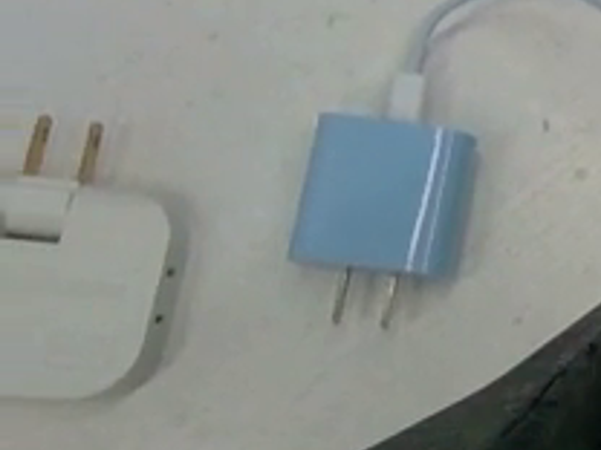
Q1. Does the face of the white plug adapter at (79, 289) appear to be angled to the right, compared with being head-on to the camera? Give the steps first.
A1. Normal (right, down, forward): (-0.20, -0.14, -0.97)
Result: no

